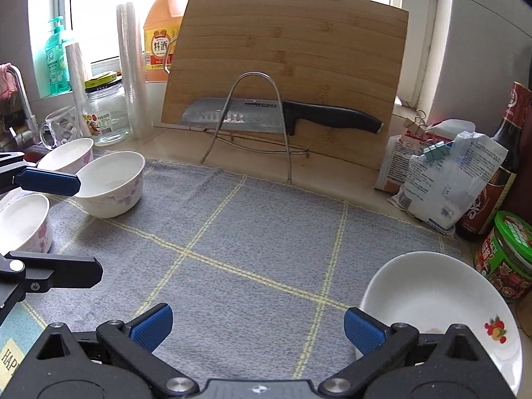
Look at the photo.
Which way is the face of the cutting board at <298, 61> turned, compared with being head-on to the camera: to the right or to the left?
To the left.
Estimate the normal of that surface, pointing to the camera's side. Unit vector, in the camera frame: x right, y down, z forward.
x=-0.30, y=0.18, z=-0.93
